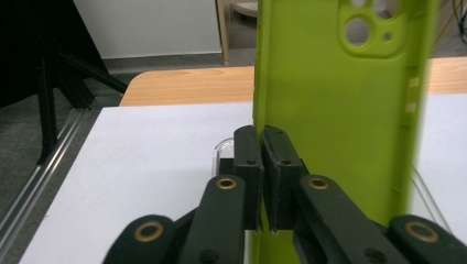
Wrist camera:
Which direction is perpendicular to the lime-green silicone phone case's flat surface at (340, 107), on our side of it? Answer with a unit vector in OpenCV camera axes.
(0.05, 0.14, -0.99)
